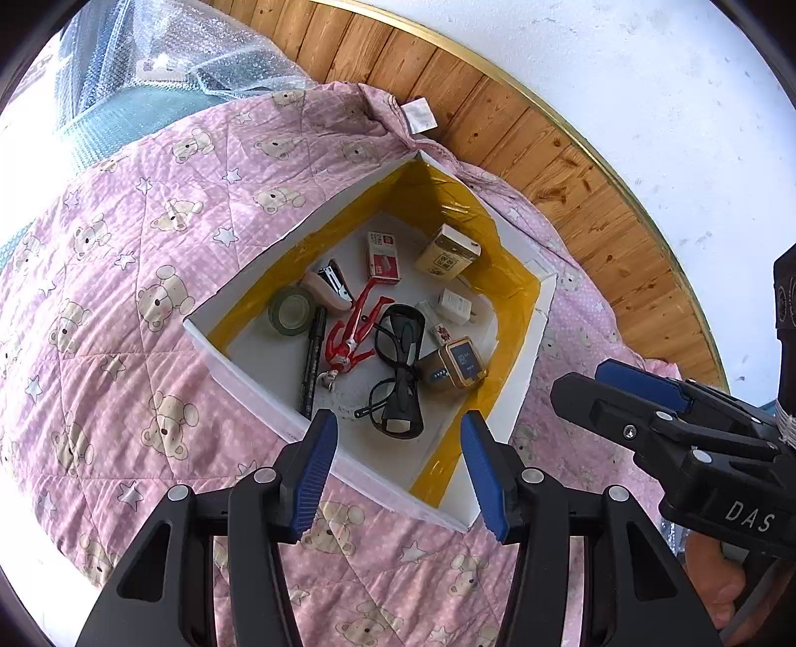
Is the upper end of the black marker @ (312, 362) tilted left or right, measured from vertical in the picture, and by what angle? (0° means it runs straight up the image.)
right by 9 degrees
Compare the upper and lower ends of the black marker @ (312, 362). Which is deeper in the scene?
the upper end
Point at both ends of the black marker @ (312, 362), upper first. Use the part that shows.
(321, 306) and (304, 419)
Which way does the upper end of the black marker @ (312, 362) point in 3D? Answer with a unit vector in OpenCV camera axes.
[0.05, -0.89, 0.45]
